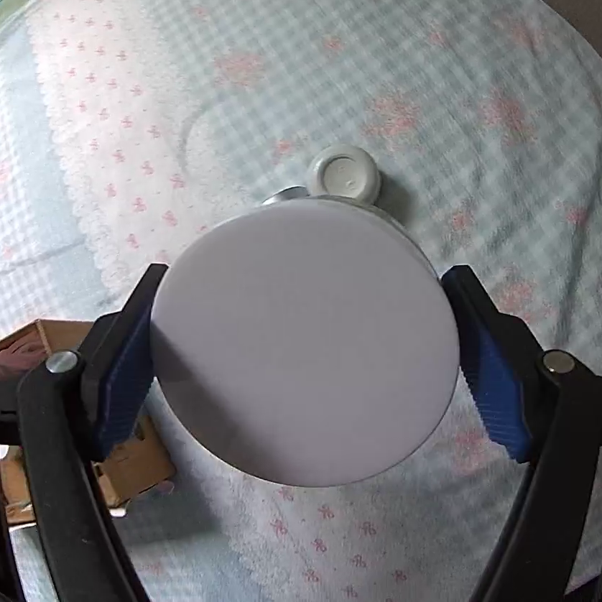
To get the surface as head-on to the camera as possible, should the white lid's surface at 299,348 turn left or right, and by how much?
turn it 11 degrees right
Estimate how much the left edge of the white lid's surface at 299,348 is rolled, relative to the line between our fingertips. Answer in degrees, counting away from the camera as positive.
9
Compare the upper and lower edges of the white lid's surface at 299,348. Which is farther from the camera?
the lower edge
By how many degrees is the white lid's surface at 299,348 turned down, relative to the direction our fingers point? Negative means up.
-20
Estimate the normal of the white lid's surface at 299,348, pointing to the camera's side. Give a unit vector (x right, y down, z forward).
(-0.17, 0.23, -0.96)
